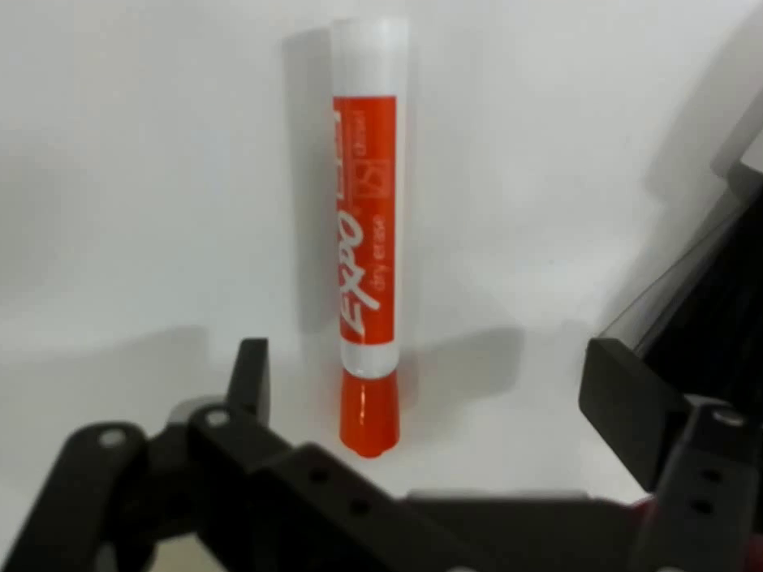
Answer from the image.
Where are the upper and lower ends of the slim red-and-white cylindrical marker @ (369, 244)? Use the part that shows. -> (371, 18) and (368, 456)
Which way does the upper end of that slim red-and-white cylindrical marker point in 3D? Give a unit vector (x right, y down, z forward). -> x=0.01, y=-0.93, z=-0.36
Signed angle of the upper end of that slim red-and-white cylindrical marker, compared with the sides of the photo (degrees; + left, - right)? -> 0
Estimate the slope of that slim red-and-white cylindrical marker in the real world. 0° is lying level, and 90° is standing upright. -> 0°
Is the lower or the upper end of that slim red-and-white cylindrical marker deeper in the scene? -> lower
